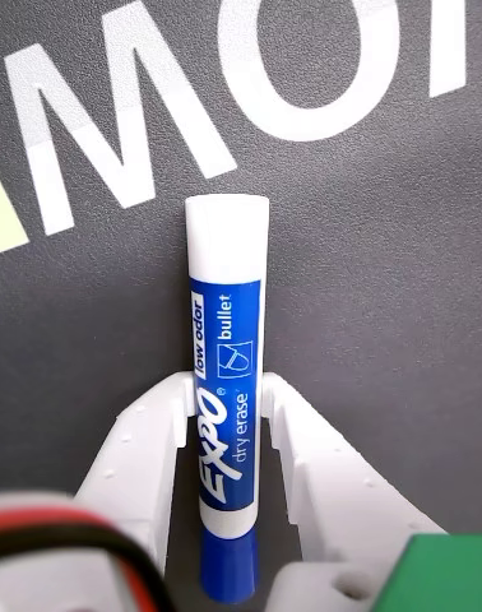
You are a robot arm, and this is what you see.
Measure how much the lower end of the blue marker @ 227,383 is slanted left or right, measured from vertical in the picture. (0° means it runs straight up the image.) 0 deg
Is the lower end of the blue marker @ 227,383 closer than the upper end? No
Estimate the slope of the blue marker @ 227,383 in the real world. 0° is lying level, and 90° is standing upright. 3 deg
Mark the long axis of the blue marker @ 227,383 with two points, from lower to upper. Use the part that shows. 226,602 and 228,194
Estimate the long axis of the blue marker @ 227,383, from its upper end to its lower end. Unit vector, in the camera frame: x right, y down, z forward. (-0.02, 0.93, 0.37)
